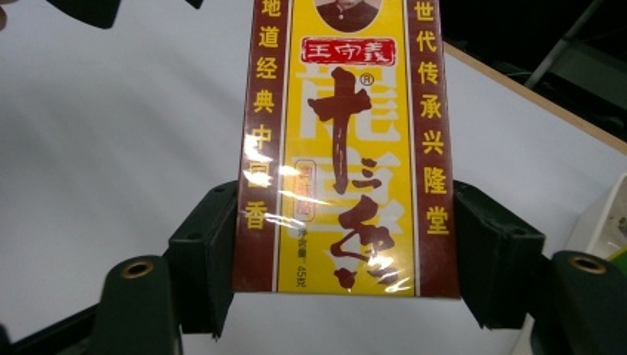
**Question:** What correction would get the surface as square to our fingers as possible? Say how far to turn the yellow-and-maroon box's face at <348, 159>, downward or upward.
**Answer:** turn it 33 deg down

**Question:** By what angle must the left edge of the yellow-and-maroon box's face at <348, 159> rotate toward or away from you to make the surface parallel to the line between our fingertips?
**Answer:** turn it 1 deg toward me

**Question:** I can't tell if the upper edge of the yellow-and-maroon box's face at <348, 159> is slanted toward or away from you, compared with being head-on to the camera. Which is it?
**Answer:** away

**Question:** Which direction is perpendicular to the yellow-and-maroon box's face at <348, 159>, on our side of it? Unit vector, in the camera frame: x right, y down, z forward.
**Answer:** (-0.01, -0.26, -0.97)

